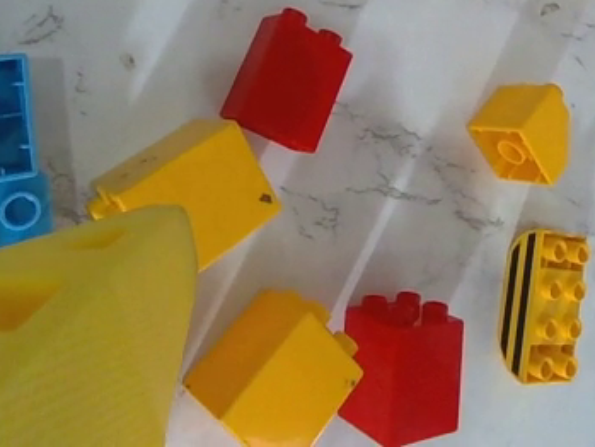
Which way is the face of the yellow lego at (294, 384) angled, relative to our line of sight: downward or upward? Downward.
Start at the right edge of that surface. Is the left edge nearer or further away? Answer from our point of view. Nearer.
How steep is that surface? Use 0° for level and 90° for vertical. 2°.
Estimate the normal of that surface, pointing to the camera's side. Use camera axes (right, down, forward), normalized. x=0.47, y=0.13, z=-0.87
